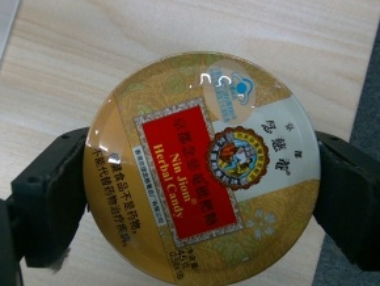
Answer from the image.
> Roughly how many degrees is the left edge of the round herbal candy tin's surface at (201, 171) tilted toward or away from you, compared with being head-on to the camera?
6° toward me
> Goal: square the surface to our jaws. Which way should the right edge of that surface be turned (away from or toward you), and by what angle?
0°
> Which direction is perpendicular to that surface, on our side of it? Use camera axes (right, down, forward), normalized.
[0.07, 0.03, -1.00]
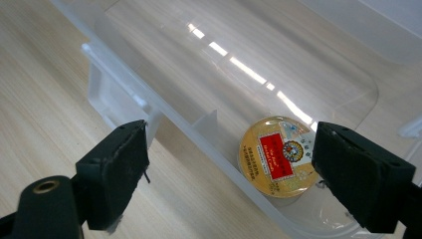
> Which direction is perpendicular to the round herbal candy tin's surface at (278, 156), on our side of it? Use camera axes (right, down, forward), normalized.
[-0.06, -0.29, -0.96]
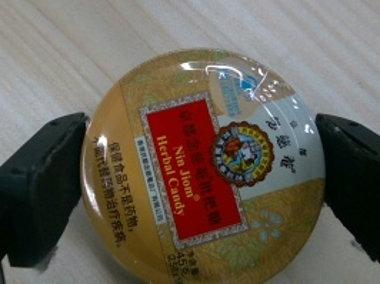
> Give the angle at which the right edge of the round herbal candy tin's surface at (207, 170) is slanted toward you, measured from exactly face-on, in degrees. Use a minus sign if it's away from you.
-7
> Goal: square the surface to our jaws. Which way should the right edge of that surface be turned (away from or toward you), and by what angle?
Turn it 1° toward me
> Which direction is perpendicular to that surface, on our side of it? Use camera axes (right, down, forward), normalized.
[0.07, -0.05, -1.00]
